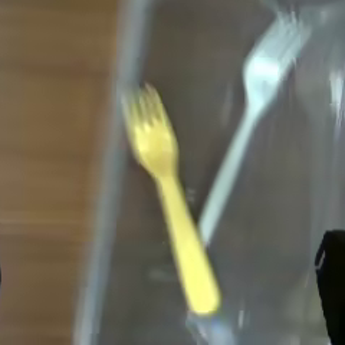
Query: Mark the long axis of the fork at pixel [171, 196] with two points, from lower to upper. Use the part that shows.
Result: [208, 314] and [137, 89]
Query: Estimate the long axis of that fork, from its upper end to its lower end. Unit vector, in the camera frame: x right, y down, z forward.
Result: (0.29, 0.92, 0.26)
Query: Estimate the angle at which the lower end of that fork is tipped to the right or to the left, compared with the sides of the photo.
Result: 17 degrees right
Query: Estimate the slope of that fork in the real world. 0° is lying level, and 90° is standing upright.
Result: 2 degrees
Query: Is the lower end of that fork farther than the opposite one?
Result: Yes
